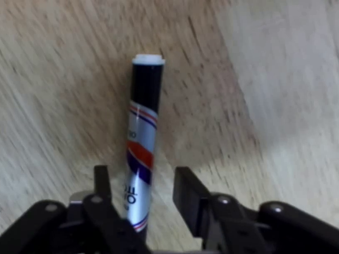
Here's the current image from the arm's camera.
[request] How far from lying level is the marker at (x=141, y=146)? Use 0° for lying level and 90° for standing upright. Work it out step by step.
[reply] Ends: lower (x=134, y=237); upper (x=148, y=54)
Axis, upper to lower (right, down, forward): (-0.09, 0.96, 0.26)
Up: (0.23, 0.26, -0.94)
Result: 0°.
